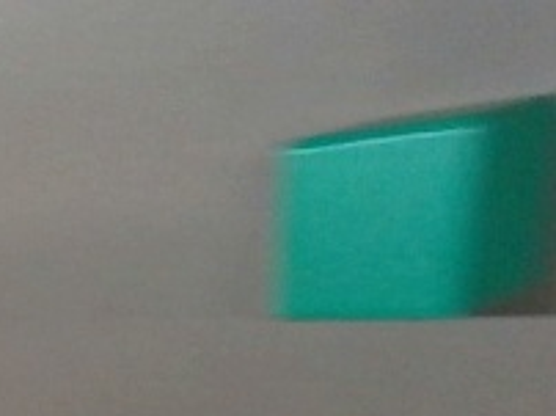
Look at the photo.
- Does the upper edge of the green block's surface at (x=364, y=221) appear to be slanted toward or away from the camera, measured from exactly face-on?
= Toward the camera.
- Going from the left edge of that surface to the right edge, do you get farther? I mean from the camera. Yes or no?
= No.
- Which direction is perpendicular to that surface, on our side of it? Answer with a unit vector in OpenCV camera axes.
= [-0.45, 0.14, -0.88]
